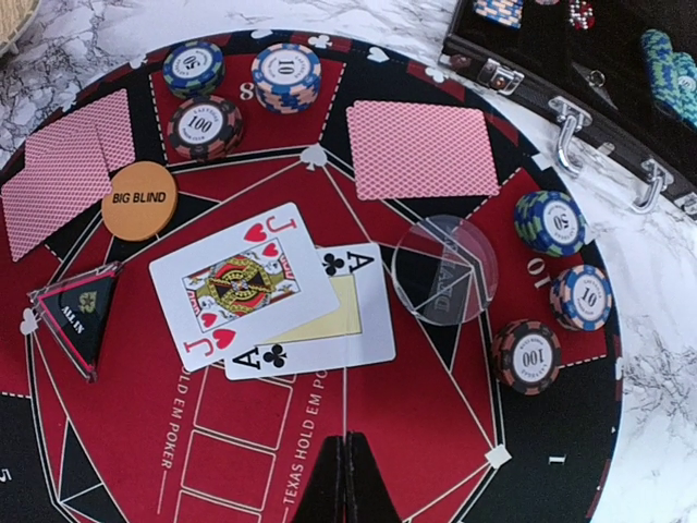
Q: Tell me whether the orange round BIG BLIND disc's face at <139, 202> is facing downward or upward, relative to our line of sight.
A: Up.
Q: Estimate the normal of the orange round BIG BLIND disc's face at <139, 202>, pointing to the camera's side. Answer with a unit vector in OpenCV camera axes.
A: (0.11, -0.19, -0.98)
